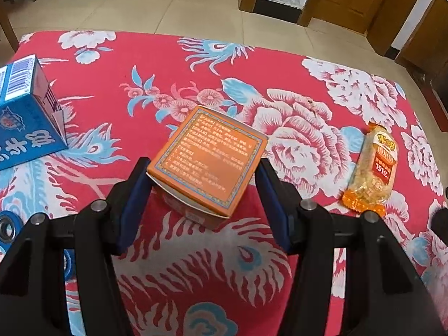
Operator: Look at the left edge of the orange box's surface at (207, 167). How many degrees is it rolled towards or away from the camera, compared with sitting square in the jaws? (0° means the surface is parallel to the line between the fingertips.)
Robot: 4 degrees towards.
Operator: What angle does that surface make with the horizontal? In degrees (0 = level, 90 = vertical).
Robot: 3 degrees.
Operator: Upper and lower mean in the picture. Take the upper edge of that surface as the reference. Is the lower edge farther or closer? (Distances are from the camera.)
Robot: Closer.
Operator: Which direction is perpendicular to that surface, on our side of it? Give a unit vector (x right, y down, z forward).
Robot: x=0.15, y=-0.37, z=-0.92
